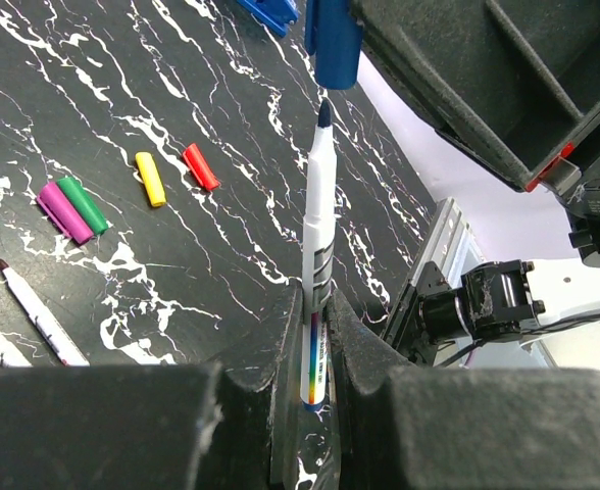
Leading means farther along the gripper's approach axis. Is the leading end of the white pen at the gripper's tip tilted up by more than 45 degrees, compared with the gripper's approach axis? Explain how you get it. Ends: upper (325, 100); lower (311, 409)
Axis, lower to upper (right, down, forward): [0.02, -0.88, -0.48]
Fingers: [0.04, -0.76, 0.65]
Result: Yes
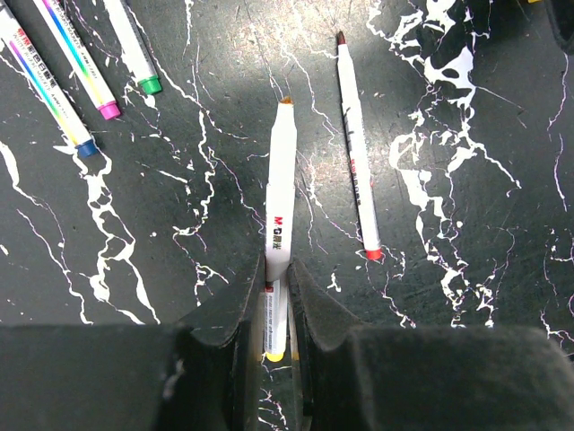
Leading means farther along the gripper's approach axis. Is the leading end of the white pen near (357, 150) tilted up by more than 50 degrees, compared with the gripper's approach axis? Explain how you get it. Ends: upper (340, 31); lower (373, 260)
Axis, lower to upper (right, down, forward): [-0.21, -0.92, -0.35]
Fingers: [0.00, -0.76, 0.65]
Result: Yes
